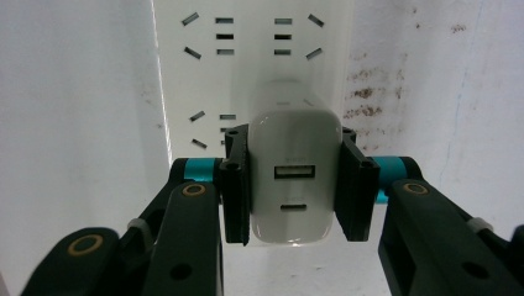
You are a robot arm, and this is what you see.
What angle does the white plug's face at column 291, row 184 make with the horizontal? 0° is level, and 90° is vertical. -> 2 deg
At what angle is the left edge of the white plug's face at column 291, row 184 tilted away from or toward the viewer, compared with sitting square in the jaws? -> Toward by 2 deg
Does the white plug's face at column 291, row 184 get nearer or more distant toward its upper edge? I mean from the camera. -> Nearer
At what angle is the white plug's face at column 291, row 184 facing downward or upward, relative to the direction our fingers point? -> 0 deg
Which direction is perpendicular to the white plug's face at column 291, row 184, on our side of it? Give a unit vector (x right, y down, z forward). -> x=0.04, y=0.31, z=-0.95
